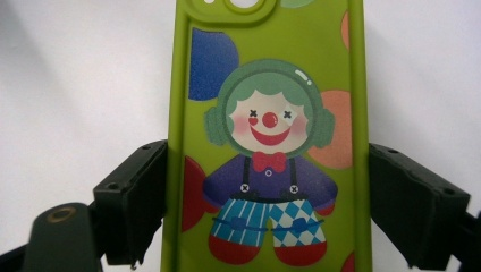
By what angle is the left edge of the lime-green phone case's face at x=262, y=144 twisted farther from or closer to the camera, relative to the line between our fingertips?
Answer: 0°
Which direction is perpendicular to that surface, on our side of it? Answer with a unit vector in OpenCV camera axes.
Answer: (0.00, -0.13, -0.99)
